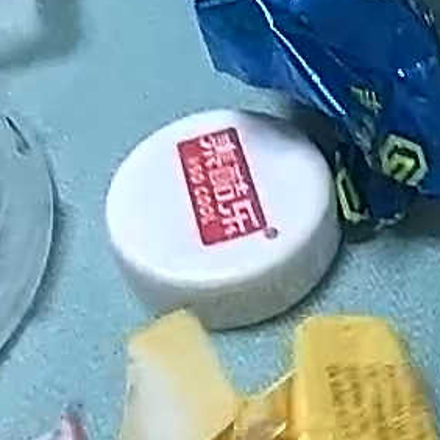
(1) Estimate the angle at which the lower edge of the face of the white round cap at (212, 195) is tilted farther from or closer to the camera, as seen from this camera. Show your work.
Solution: Normal (right, down, forward): (-0.20, -0.59, -0.78)
Result: closer by 38 deg
